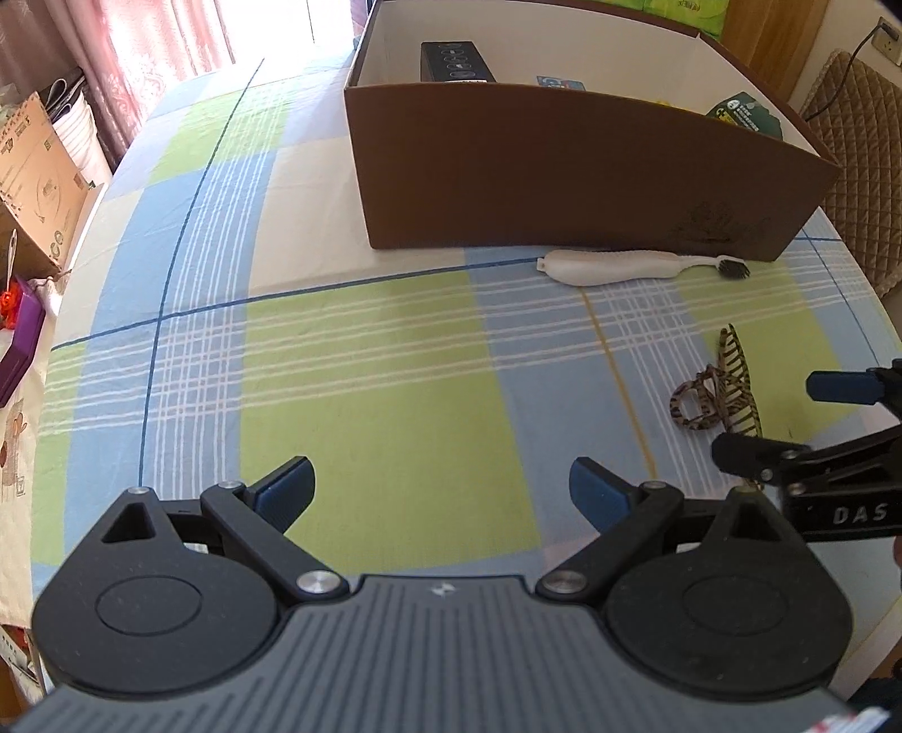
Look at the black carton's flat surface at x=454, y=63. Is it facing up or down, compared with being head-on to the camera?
up
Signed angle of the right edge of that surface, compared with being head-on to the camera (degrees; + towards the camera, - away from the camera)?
-5
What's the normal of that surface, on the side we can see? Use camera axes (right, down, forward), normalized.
(0.03, -0.44, -0.90)
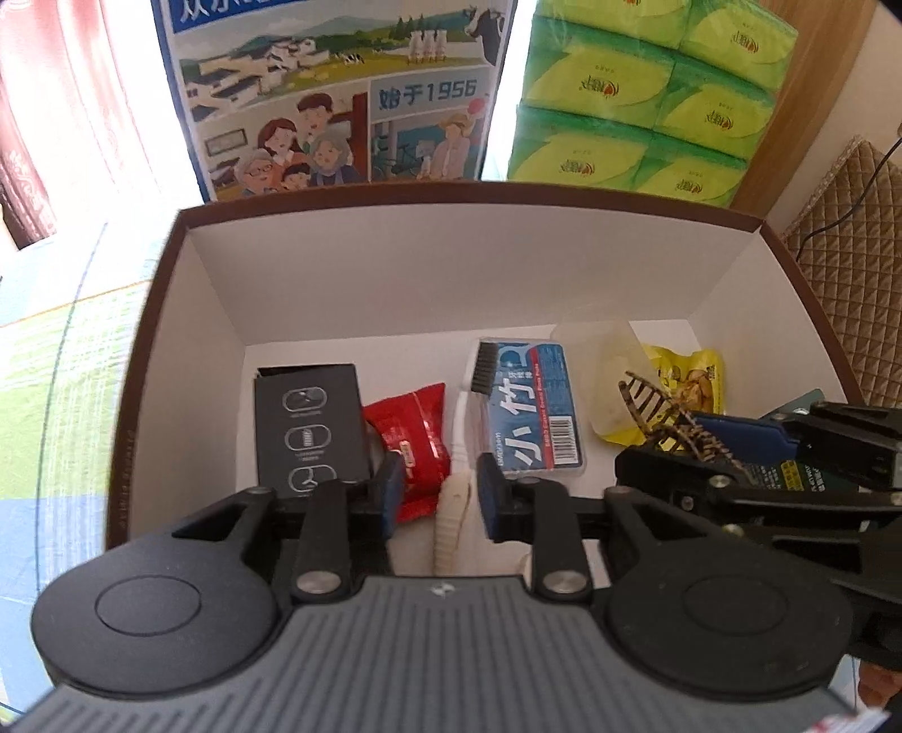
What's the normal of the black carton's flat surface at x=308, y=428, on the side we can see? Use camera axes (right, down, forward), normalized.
(0.13, -0.49, -0.86)
